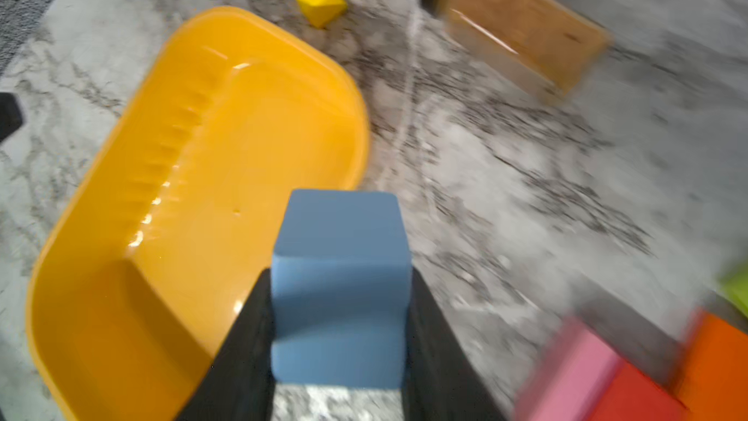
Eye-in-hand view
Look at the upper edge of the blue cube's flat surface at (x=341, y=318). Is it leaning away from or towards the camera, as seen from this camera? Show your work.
Normal (right, down, forward): x=0.02, y=0.46, z=-0.89
Result: Towards the camera

